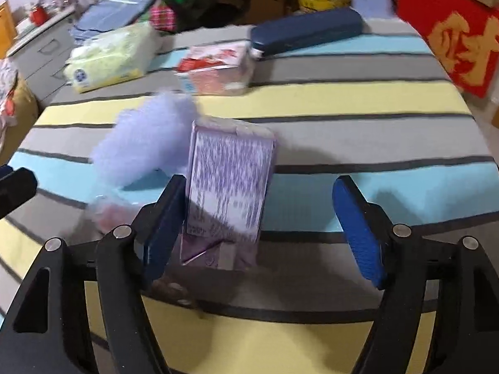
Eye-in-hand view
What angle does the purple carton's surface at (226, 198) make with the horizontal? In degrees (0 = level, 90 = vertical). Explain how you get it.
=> Normal (right, down, forward): [0.03, 0.29, -0.96]
Up: [-0.19, -0.50, -0.85]
Result: 48 degrees.
